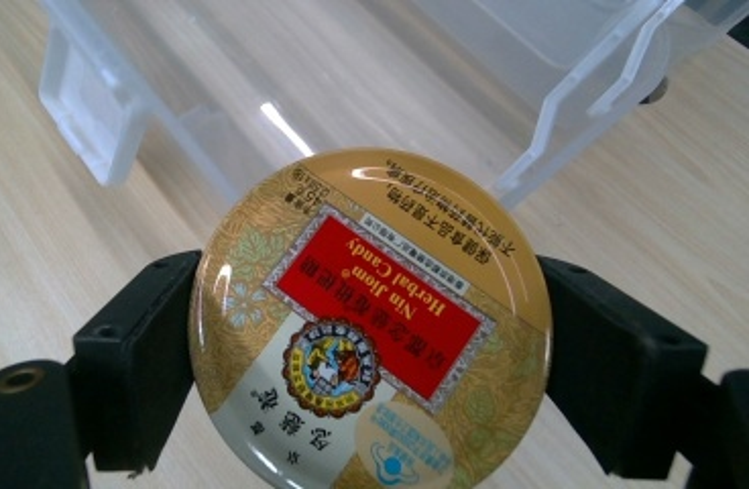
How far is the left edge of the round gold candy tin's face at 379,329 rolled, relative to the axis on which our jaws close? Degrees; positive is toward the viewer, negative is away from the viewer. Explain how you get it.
Normal (right, down, forward): [0.08, -0.19, -0.98]
Line between the fingertips: [0.99, 0.01, 0.14]
Result: -3
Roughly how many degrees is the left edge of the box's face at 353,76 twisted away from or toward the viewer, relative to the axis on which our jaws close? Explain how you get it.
Normal (right, down, forward): [0.15, -0.33, -0.93]
Line between the fingertips: [0.99, 0.01, 0.14]
Result: Toward by 1°
